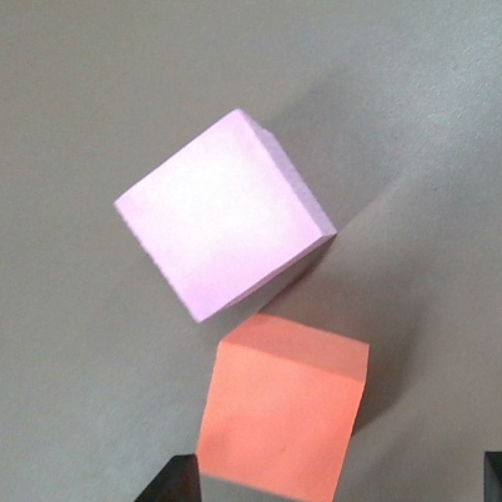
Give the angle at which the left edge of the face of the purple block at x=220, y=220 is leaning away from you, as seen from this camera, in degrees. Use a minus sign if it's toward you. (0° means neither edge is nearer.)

19

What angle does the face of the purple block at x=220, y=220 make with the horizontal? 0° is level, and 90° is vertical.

1°

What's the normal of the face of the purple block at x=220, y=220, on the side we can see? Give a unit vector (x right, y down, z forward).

x=-0.27, y=0.08, z=-0.96

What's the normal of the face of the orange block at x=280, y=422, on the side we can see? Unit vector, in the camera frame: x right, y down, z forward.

x=-0.26, y=0.08, z=-0.96

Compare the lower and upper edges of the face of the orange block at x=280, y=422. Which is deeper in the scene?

The lower edge

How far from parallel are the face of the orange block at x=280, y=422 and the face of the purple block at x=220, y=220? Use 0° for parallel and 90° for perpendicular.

1°

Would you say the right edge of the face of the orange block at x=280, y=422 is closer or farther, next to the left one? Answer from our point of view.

Closer

